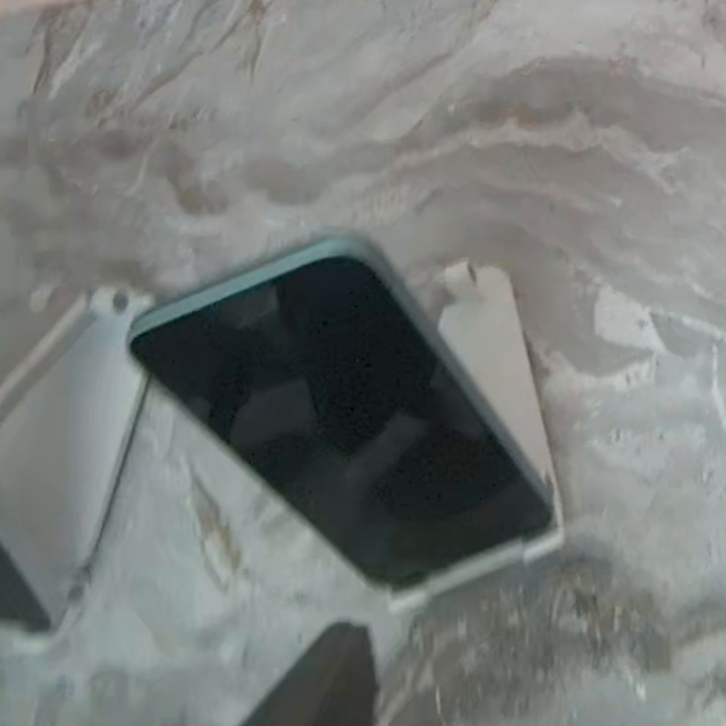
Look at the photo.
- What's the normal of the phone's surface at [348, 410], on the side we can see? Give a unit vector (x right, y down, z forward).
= [-0.03, 0.75, -0.66]
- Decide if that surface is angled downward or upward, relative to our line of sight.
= downward
